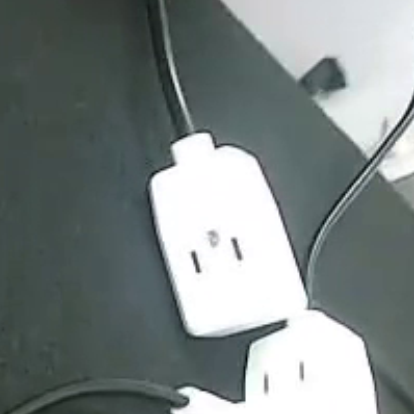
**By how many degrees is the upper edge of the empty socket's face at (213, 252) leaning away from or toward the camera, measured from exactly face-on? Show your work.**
Normal (right, down, forward): [-0.15, -0.21, -0.97]
Result: Away by 10°

